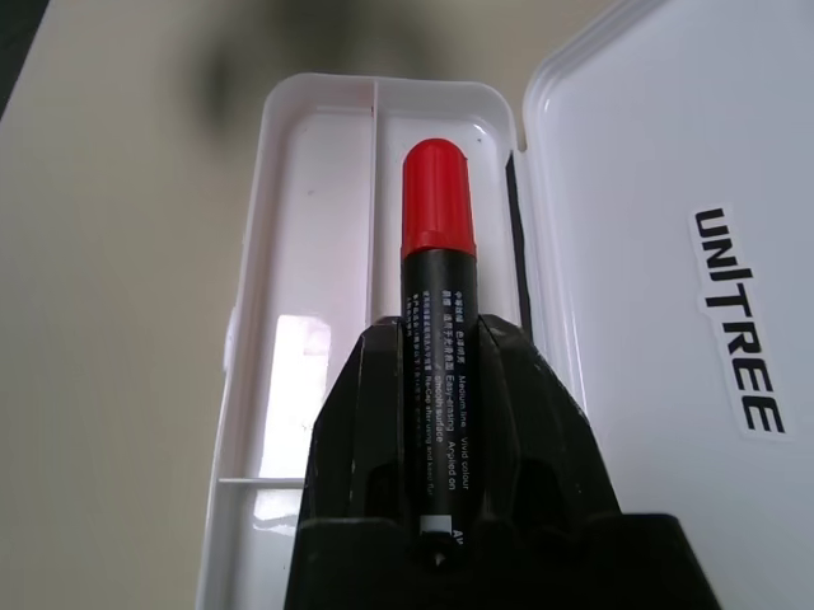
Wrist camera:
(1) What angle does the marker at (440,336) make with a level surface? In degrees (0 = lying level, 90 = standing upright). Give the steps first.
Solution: Ends: lower (448,544); upper (433,139)
Axis, upper to lower (right, down, forward): (0.01, 0.93, -0.37)
Up: (0.01, -0.38, -0.93)
Result: 1°.
